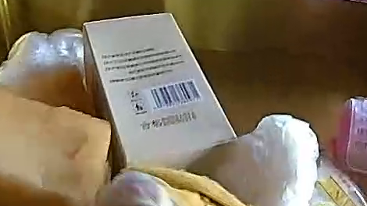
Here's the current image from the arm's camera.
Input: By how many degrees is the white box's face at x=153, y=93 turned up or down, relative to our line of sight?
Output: Up by 45 deg.
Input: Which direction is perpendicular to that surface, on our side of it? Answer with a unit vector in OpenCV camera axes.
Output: x=0.08, y=-0.69, z=-0.72
